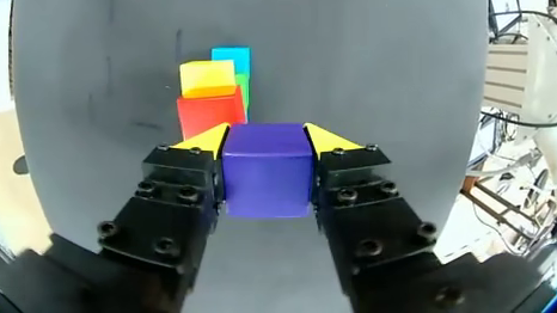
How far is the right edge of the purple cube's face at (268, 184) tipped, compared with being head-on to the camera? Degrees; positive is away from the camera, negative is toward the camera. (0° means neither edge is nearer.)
0
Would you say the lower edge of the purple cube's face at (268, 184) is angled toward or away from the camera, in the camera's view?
Away from the camera.
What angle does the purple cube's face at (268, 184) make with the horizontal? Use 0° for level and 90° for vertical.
2 degrees.
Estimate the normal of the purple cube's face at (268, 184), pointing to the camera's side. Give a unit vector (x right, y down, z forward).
x=0.05, y=0.48, z=-0.88
